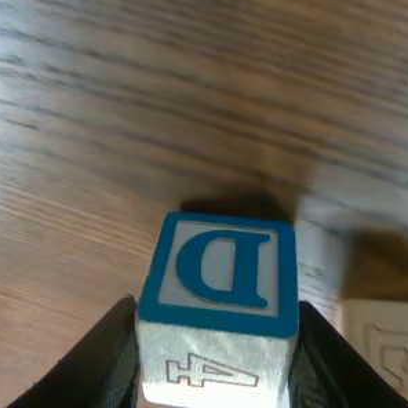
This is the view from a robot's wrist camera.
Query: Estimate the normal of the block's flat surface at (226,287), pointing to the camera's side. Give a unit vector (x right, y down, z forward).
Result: x=0.00, y=-0.71, z=-0.70
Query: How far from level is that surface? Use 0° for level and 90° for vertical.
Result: 89°.
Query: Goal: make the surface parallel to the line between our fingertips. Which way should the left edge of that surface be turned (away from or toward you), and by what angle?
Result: Turn it 1° away from me.
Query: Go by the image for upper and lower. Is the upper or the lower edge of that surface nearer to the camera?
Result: Lower.
